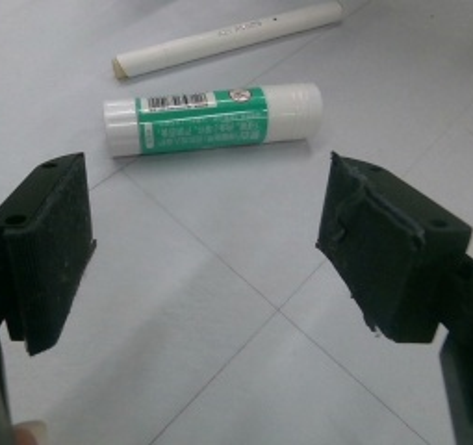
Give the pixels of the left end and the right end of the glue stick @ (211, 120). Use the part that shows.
(106, 130) and (321, 110)

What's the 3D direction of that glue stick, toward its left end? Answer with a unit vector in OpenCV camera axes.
(-0.97, 0.12, -0.22)

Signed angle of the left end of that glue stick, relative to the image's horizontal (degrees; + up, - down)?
-5

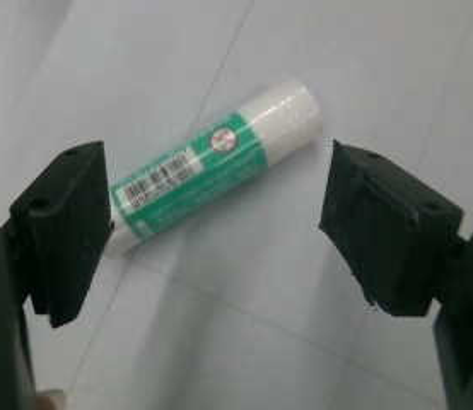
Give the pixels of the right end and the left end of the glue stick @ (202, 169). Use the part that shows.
(314, 98) and (94, 237)

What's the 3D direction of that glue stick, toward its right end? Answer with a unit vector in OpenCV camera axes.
(0.84, -0.53, 0.07)

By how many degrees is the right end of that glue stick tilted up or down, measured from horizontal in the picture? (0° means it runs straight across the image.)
up by 32 deg

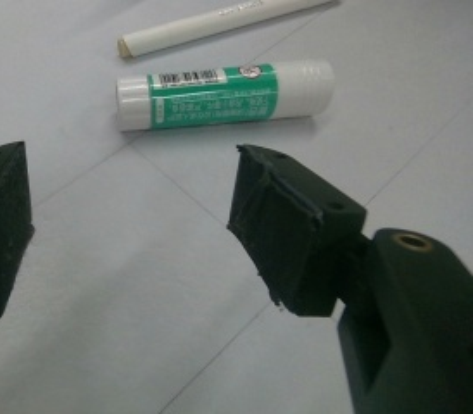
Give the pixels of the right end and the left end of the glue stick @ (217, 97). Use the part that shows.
(333, 87) and (117, 106)

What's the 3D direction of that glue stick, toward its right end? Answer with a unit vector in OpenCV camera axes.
(0.95, -0.08, 0.30)

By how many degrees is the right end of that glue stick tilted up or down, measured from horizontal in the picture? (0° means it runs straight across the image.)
up by 5 deg

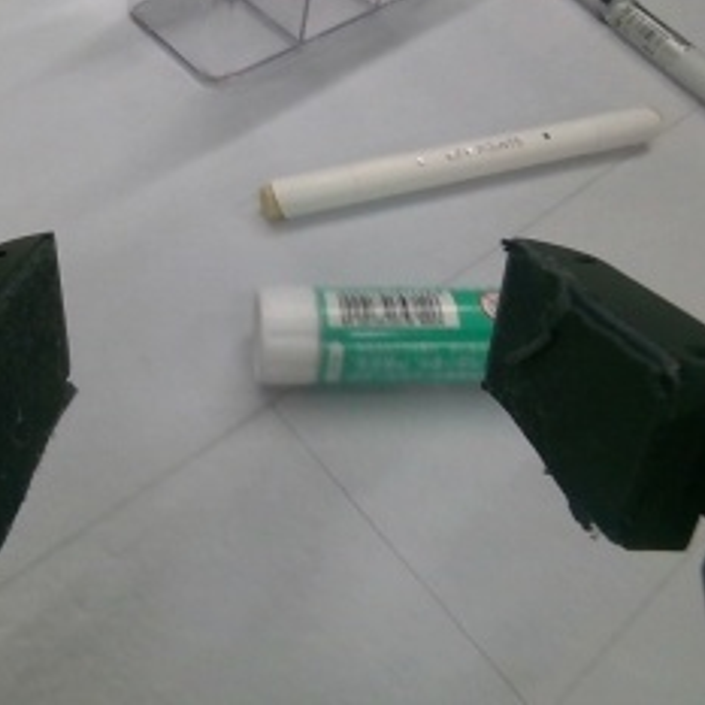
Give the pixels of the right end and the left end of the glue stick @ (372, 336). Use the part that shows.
(496, 340) and (256, 333)

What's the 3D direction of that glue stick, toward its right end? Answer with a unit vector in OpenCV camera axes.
(0.98, 0.03, 0.20)

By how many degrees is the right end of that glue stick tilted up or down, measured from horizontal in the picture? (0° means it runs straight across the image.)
down by 2 deg

